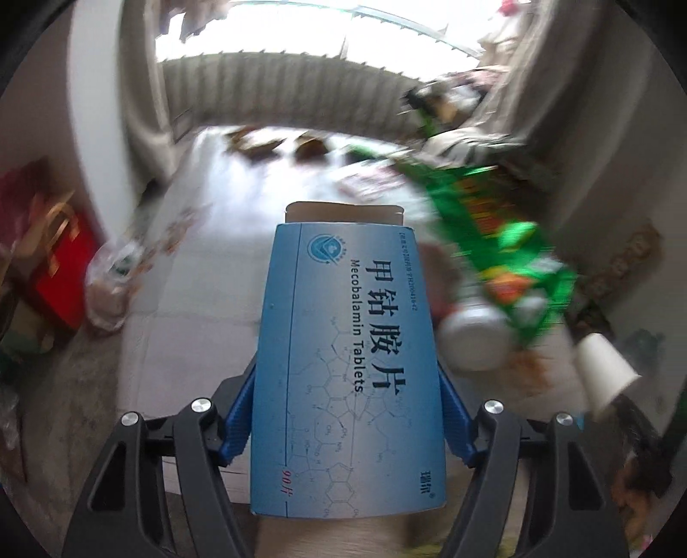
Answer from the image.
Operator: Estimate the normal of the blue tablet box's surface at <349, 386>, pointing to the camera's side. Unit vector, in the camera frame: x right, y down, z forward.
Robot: (0.08, -0.58, -0.81)
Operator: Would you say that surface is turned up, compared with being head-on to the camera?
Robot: yep
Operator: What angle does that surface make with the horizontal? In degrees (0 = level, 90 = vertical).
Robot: 9°
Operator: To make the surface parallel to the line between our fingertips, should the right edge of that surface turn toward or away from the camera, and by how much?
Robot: turn it 4° toward the camera
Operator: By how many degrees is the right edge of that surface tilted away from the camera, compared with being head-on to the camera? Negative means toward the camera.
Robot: 6
